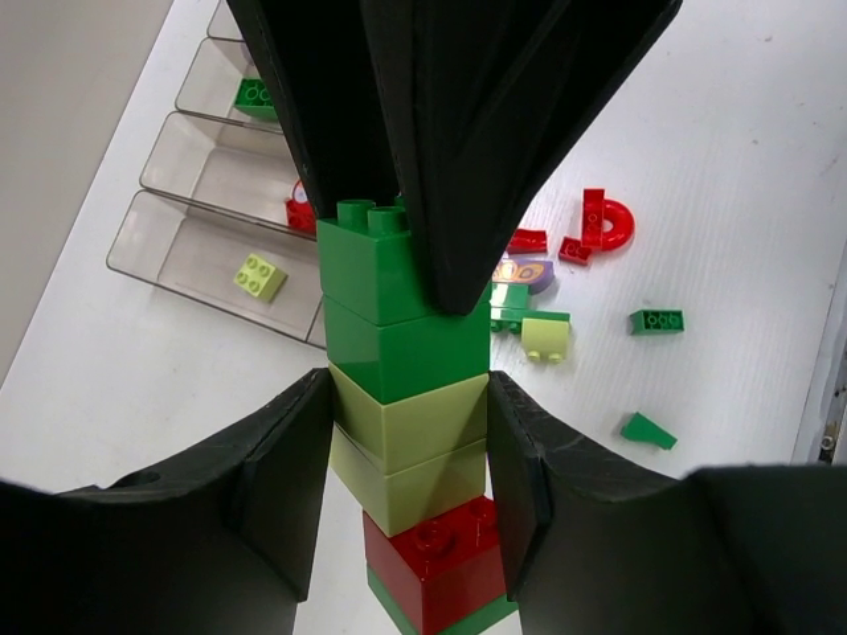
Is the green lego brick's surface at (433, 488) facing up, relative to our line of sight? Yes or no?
no

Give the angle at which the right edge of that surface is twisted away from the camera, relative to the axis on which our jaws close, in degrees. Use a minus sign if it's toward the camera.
31

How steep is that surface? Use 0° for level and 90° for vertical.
54 degrees

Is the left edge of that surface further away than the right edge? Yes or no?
no

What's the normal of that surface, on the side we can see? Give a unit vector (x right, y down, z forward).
(0.50, 0.24, -0.83)

